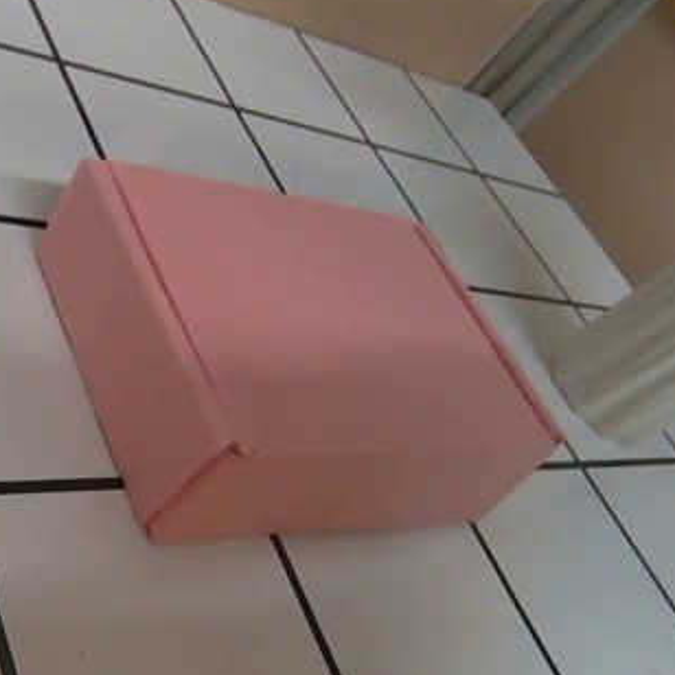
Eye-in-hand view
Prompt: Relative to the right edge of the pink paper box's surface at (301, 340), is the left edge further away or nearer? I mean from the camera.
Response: nearer

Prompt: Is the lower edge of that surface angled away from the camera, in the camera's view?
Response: no

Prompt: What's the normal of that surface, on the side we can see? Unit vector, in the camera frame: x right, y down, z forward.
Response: (0.64, -0.59, -0.49)

